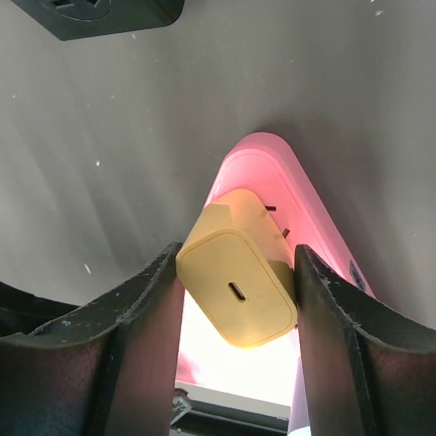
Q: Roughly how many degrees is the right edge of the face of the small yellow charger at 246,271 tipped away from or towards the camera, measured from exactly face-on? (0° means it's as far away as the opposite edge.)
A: towards by 4 degrees
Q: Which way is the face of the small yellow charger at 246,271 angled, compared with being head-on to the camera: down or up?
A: down
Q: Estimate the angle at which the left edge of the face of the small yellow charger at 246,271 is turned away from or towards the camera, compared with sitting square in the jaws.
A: away by 4 degrees
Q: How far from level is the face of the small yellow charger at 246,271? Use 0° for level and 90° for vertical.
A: 21 degrees
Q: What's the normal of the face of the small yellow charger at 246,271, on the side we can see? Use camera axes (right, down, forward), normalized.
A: [-0.13, 0.40, -0.91]
